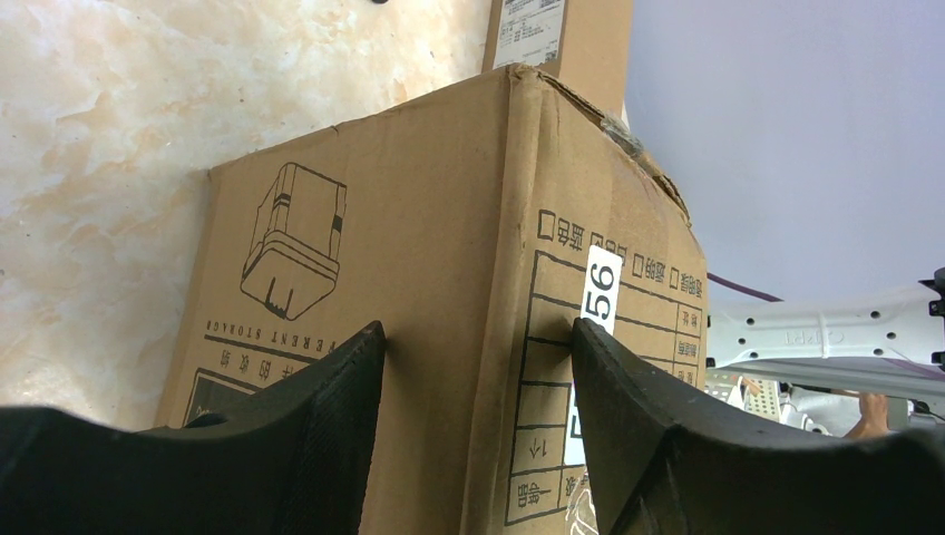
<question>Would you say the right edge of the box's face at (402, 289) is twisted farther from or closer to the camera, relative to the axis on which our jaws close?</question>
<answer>closer</answer>
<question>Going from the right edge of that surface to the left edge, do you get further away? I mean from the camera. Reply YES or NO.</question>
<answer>YES</answer>
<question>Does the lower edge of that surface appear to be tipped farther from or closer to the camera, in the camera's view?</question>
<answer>closer</answer>
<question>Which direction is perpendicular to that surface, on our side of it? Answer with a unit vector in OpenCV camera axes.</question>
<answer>(-0.63, -0.18, -0.75)</answer>
